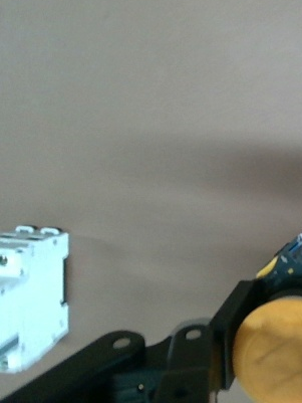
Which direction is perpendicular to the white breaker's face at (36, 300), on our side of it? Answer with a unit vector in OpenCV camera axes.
x=0.91, y=0.12, z=-0.40
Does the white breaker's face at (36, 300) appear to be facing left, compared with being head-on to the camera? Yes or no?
No.
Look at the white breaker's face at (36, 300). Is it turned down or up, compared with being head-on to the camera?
Down.
